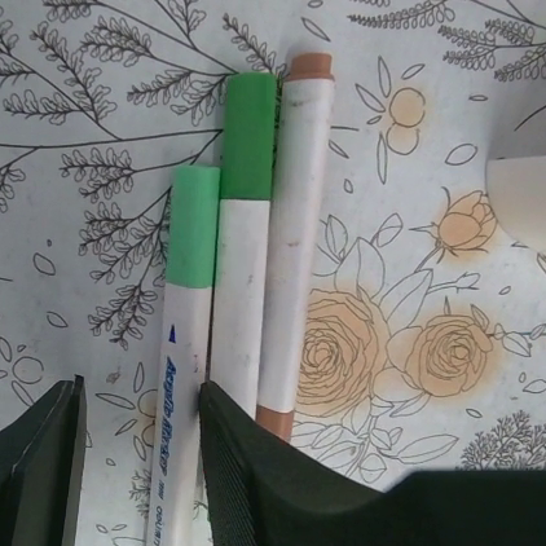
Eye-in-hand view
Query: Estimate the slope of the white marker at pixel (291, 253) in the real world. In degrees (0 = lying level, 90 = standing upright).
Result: 0 deg.
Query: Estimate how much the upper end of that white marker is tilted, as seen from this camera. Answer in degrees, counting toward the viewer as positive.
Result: 5
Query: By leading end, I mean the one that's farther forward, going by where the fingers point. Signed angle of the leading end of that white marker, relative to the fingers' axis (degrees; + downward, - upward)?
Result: -52
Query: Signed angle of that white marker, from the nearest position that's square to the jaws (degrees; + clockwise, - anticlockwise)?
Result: 4
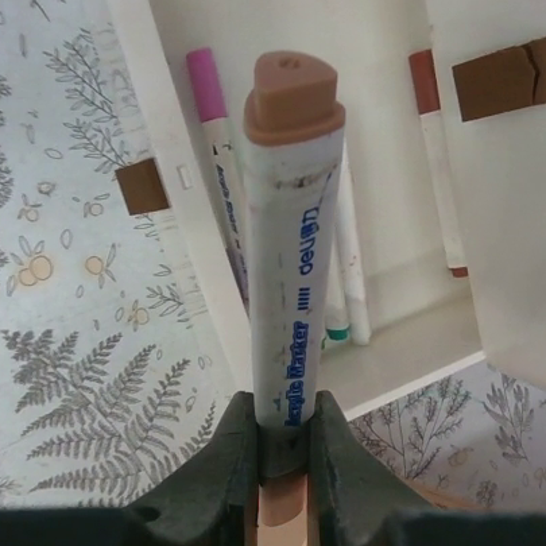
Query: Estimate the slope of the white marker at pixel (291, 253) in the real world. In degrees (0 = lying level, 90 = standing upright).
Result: 32 deg.
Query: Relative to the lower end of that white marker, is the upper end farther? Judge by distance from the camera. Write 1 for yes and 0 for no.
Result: 0
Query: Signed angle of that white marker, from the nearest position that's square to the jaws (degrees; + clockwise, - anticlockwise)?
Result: 2
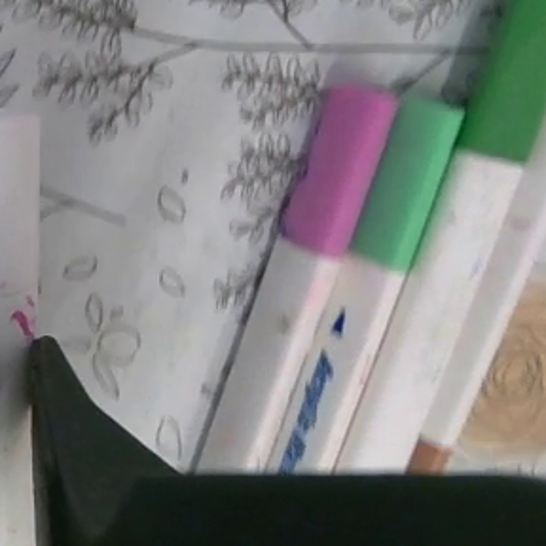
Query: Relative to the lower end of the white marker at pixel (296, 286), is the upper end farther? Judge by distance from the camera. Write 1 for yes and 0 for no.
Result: 0
